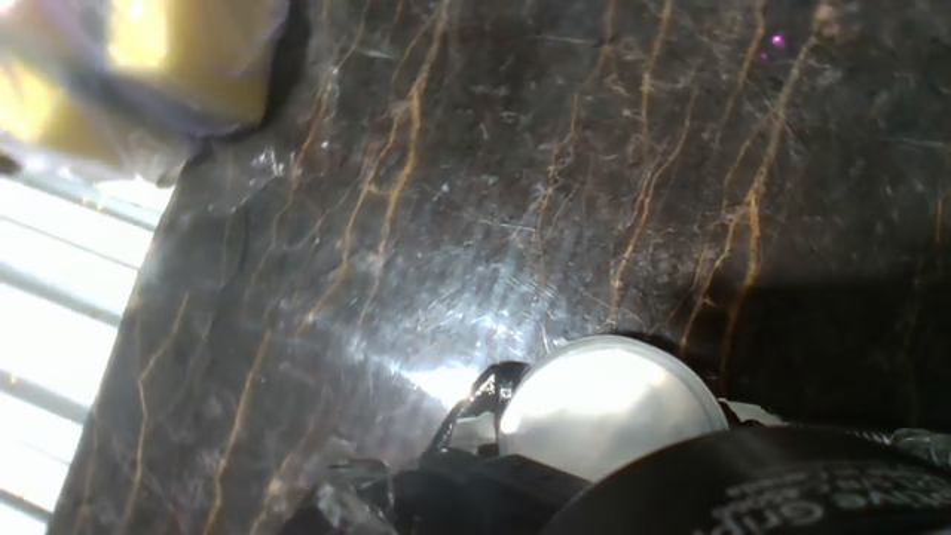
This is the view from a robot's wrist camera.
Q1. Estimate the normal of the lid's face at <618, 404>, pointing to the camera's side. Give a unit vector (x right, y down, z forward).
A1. [-0.21, -0.16, -0.96]

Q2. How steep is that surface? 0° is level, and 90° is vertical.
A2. 5°

